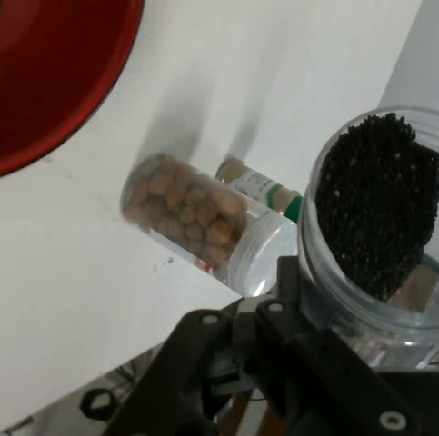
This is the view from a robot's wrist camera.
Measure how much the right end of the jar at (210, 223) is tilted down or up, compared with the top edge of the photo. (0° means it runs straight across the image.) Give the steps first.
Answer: Ends: right (284, 271); left (132, 172)
Result: down by 33 deg
